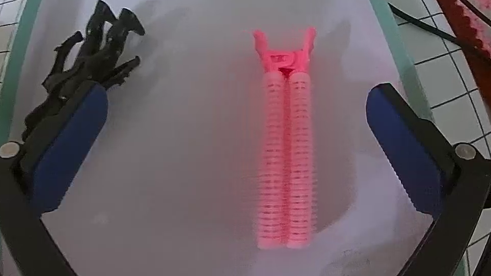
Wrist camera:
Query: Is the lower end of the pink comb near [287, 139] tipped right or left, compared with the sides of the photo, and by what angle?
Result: left by 1 degree
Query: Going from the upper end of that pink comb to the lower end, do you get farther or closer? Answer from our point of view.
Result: closer
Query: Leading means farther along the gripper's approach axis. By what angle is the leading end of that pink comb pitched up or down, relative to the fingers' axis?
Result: up by 40 degrees
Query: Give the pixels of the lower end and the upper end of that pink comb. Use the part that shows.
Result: [282, 248] and [287, 28]
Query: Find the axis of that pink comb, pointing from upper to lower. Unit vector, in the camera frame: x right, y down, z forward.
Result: (-0.05, 0.99, -0.15)
